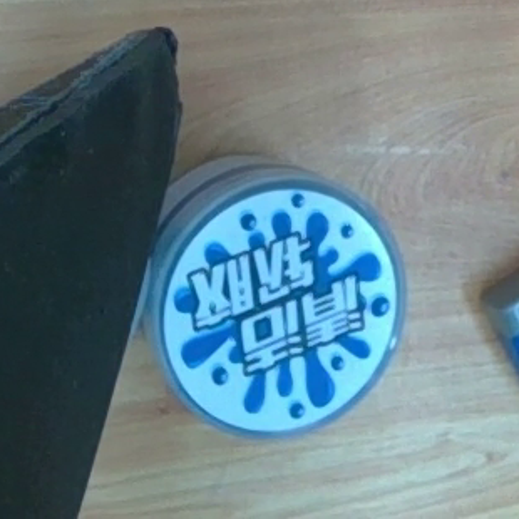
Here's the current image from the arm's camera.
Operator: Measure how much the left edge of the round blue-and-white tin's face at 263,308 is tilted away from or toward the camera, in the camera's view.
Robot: 12 degrees toward the camera
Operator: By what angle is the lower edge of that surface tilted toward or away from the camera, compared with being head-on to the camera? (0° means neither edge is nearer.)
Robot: 11 degrees away from the camera
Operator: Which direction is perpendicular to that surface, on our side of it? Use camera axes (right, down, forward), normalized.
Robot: (0.20, 0.15, -0.97)
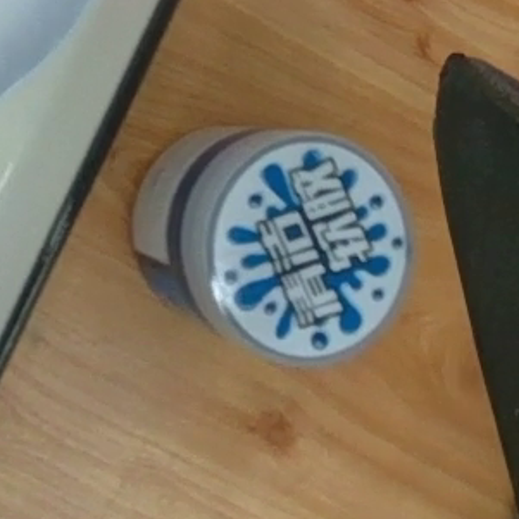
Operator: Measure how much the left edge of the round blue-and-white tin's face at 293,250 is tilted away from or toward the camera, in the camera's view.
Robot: 24 degrees toward the camera
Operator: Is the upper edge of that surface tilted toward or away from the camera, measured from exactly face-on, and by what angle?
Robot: 7 degrees toward the camera
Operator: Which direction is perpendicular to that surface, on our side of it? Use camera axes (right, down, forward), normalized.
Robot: (0.38, 0.11, -0.92)
